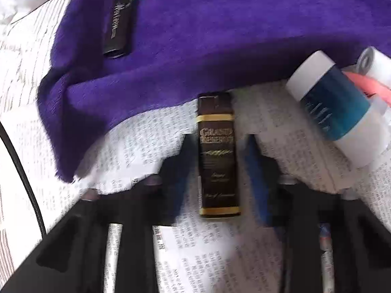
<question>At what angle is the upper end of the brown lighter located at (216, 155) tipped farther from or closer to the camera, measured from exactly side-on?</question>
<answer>8° farther from the camera</answer>
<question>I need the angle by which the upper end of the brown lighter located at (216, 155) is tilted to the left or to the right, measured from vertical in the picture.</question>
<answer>3° to the left</answer>
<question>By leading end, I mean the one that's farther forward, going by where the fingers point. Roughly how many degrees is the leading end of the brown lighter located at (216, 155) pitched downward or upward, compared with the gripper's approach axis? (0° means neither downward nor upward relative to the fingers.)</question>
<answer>49° upward</answer>
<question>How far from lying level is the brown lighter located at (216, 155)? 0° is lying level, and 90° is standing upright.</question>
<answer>1°</answer>
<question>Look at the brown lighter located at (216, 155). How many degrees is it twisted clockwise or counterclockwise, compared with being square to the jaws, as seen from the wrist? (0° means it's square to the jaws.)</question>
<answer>5° counterclockwise</answer>
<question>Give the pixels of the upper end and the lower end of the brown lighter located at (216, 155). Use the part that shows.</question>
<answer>(213, 93) and (220, 217)</answer>
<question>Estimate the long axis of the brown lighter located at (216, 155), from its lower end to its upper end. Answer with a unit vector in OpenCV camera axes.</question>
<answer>[-0.03, -0.98, 0.17]</answer>
